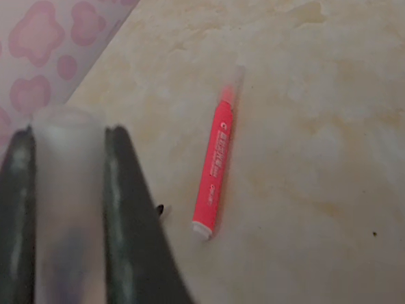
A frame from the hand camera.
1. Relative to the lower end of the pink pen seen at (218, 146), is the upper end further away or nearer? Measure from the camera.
further away
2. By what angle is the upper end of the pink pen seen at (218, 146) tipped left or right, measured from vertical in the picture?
right by 11 degrees
